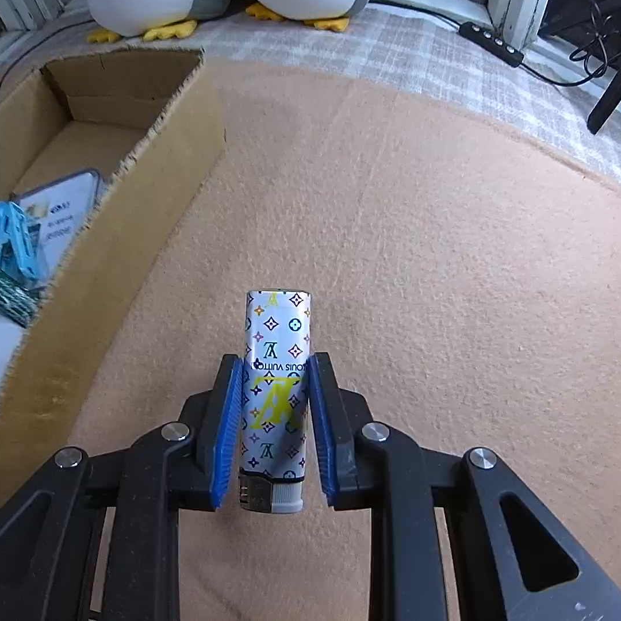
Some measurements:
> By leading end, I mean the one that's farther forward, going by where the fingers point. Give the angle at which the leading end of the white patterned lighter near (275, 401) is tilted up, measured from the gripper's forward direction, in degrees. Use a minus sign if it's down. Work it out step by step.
Ends: upper (277, 289); lower (272, 512)
Axis, lower to upper (right, down, forward): (0.00, -0.98, 0.19)
Fingers: (-0.10, -0.36, 0.93)
Result: 58
